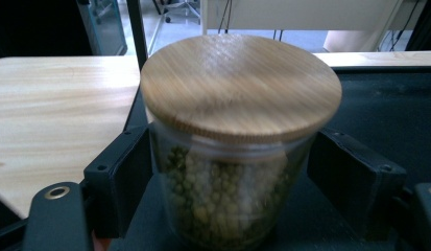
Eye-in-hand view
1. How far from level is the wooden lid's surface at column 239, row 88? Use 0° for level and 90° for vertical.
3 degrees.
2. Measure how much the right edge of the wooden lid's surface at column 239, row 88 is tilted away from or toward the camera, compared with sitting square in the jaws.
1 degree away.
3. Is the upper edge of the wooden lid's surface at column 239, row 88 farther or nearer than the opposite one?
Farther.
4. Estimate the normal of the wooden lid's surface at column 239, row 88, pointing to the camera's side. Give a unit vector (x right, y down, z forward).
x=0.03, y=-0.74, z=-0.67
